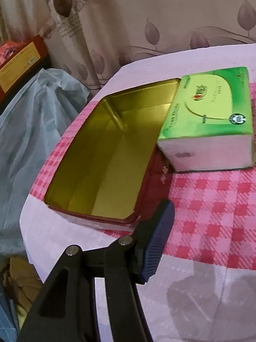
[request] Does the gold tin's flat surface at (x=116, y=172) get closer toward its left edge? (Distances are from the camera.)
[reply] No.
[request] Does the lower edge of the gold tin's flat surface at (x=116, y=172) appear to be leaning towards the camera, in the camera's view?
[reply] Yes.
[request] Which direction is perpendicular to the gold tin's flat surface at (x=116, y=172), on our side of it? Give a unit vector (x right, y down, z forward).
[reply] (-0.51, -0.54, -0.67)
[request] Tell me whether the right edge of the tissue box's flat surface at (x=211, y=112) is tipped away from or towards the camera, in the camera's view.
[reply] Towards.
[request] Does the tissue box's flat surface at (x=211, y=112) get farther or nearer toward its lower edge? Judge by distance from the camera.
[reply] Nearer.
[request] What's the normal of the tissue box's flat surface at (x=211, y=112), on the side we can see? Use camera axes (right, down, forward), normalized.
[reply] (-0.52, -0.50, -0.69)
